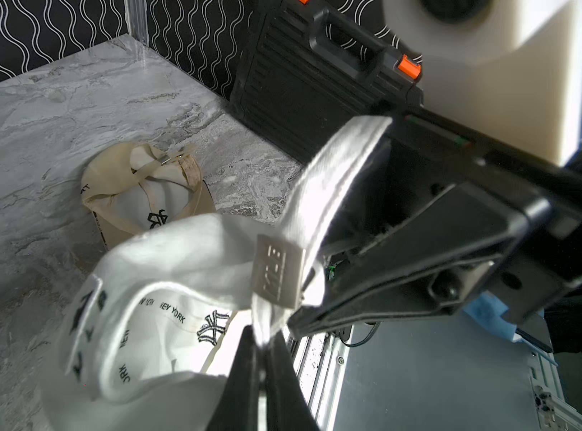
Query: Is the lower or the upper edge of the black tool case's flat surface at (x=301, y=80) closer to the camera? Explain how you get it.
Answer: Normal (right, down, forward): [-0.39, 0.66, -0.64]
Result: The upper edge
